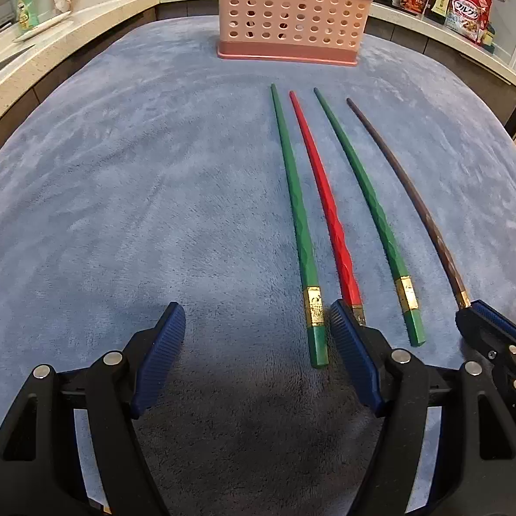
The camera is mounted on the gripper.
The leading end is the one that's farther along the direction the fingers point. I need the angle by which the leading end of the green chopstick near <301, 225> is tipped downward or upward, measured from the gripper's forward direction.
Up by 43°

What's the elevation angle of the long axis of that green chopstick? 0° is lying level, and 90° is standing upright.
1°

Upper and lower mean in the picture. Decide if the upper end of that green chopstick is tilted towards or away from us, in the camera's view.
Away

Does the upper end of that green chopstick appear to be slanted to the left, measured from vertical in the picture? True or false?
True

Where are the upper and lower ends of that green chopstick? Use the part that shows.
<272, 83> and <320, 368>

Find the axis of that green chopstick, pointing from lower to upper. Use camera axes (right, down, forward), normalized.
[-0.06, -0.90, 0.44]

